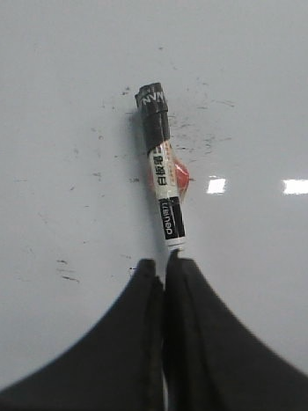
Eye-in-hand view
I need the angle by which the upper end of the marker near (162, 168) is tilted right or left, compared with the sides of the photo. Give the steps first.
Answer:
Ends: upper (148, 84); lower (176, 249)
Result: 10 degrees left
